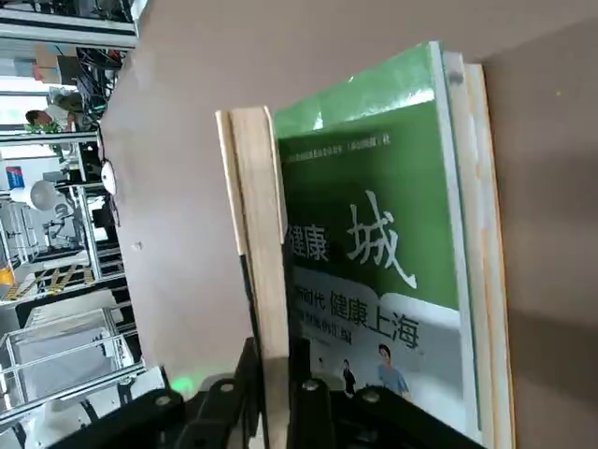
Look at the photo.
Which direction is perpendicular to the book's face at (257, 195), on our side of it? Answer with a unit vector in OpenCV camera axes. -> (0.18, 0.22, -0.96)
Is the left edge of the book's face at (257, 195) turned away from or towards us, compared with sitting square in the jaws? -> Towards.
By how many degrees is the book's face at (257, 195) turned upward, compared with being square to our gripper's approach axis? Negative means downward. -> -6
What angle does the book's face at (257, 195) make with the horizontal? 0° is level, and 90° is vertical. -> 67 degrees.
